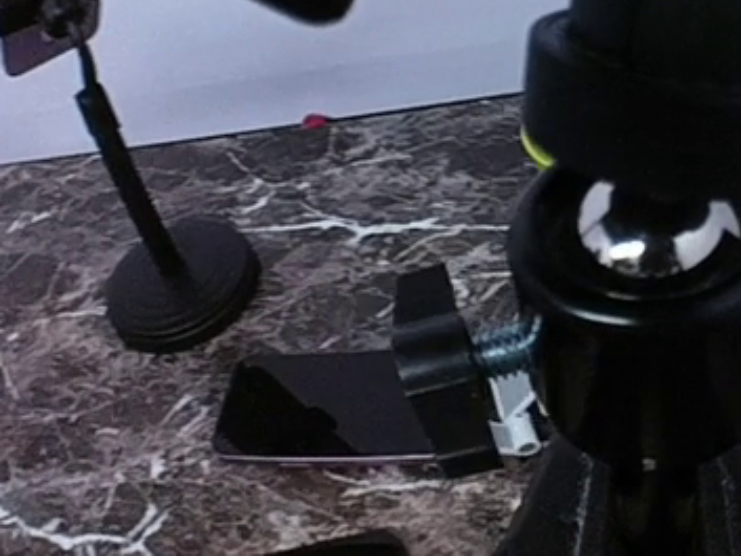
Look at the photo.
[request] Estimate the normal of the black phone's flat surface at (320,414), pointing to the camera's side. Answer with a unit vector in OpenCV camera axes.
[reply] [-0.27, -0.69, -0.67]
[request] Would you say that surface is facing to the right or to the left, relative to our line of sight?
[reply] To the left
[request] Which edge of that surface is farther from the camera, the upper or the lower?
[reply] The upper edge
